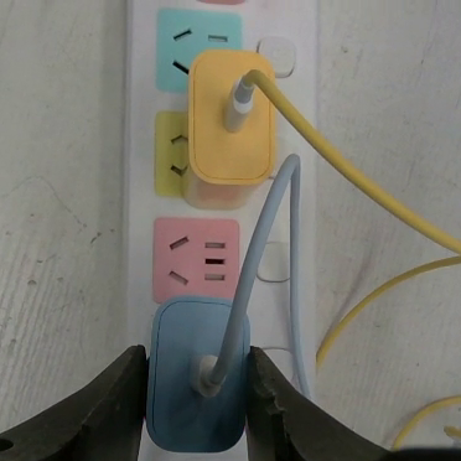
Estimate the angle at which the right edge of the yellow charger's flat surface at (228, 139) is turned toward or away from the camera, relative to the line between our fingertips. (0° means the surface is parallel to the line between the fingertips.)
Away by 8°.
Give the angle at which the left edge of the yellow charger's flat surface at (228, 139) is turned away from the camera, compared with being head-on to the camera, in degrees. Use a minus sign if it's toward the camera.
-10
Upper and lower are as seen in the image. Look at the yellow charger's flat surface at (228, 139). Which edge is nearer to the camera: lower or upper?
Lower.
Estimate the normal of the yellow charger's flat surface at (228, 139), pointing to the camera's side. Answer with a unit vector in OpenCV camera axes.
x=0.18, y=-0.17, z=-0.97
